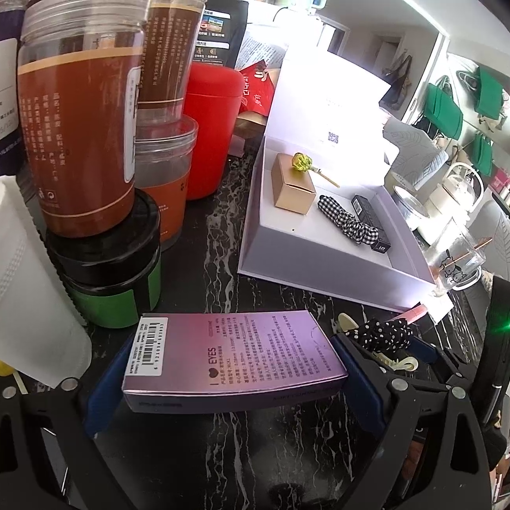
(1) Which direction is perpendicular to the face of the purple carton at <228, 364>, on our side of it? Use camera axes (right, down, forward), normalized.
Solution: (0.10, -0.92, -0.39)
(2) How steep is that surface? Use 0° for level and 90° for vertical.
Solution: 26°
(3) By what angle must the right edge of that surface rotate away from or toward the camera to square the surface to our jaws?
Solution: Turn it toward the camera by 3°
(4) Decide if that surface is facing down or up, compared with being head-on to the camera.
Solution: Up
